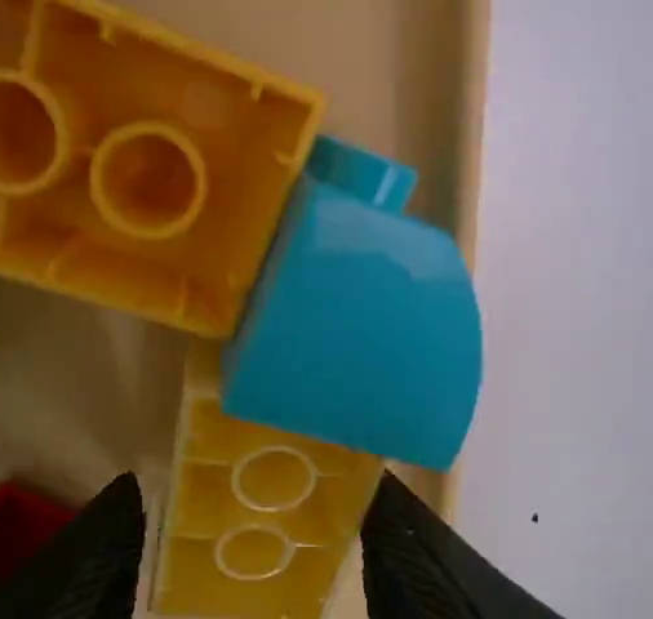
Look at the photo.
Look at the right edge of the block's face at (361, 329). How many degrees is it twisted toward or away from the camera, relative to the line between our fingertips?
Away by 4°

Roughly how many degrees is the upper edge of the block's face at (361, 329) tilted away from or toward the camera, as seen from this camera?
Toward by 25°

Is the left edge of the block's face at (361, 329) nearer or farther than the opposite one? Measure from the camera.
Nearer

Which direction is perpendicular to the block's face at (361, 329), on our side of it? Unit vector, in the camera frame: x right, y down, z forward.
(0.20, 0.37, -0.91)

